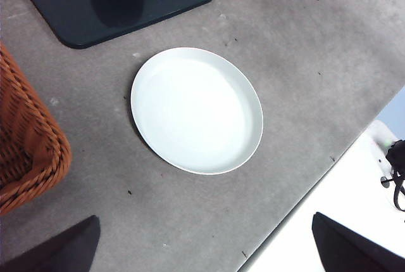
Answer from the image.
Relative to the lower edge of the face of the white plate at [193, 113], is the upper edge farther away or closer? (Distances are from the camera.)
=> farther away
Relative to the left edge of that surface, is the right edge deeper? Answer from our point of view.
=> yes
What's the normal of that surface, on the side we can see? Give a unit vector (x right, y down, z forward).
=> (0.35, -0.35, -0.87)
